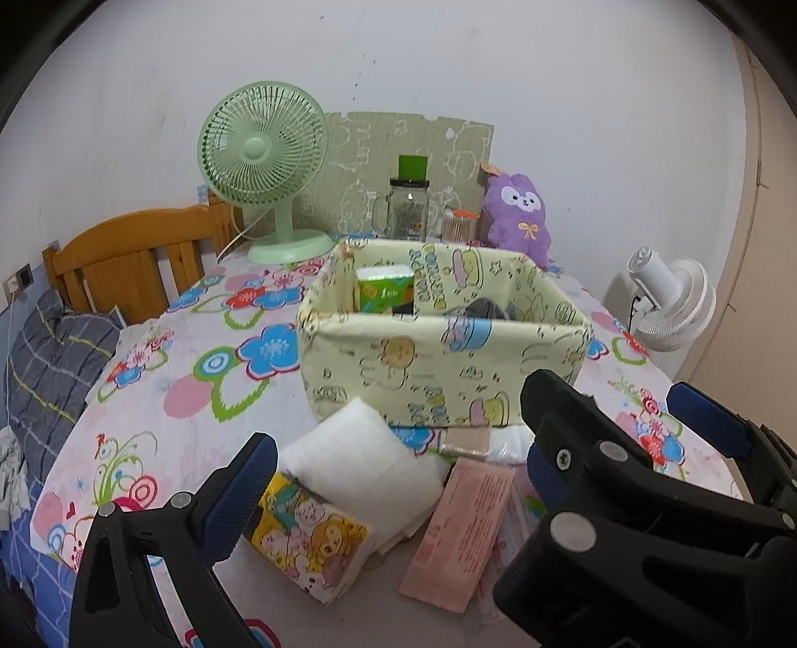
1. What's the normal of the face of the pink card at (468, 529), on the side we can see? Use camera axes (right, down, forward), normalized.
[-0.24, -0.78, -0.58]
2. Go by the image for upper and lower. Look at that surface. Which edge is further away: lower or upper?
The upper edge.
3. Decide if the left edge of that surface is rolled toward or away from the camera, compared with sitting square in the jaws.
Away from the camera.
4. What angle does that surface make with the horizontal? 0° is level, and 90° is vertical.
17 degrees.
